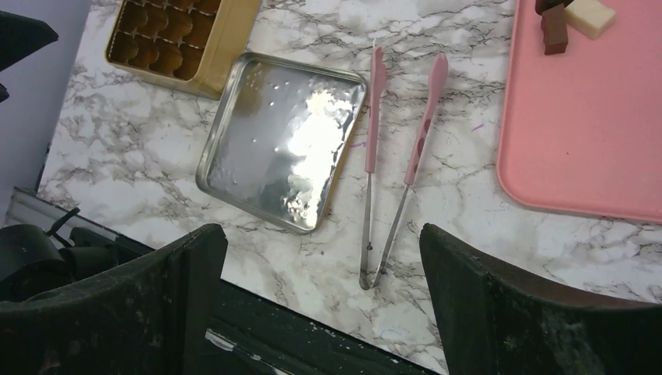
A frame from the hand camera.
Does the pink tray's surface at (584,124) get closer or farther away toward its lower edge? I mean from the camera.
Closer.

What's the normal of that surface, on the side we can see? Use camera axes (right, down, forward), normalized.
x=-0.37, y=-0.12, z=-0.92

